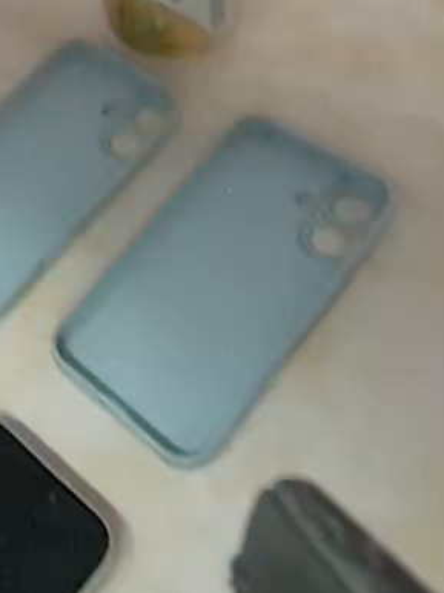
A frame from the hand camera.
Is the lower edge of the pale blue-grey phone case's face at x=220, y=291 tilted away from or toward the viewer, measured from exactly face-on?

toward the viewer

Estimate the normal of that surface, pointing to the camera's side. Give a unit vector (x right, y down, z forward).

(0.00, -0.49, -0.87)

